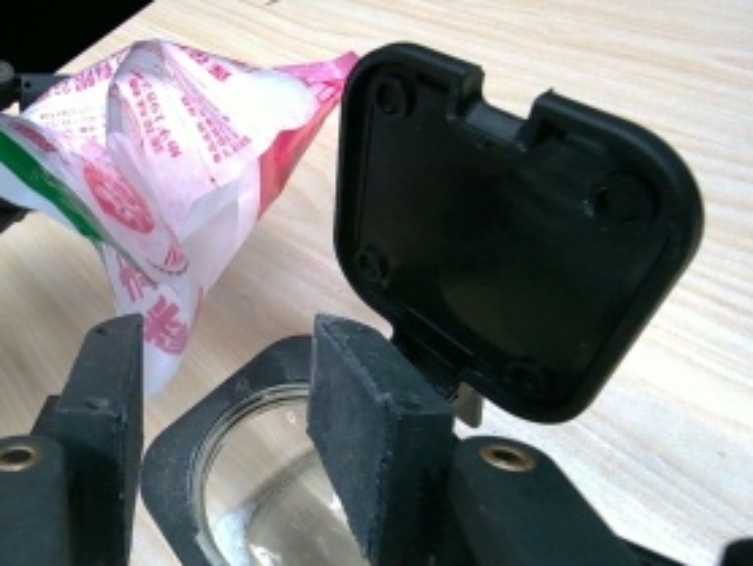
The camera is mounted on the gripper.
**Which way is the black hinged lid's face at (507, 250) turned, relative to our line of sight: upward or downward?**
down

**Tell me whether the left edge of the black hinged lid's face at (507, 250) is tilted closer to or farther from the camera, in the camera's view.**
farther

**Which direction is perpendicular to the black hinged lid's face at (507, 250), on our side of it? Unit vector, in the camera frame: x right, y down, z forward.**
x=-0.71, y=0.47, z=-0.53

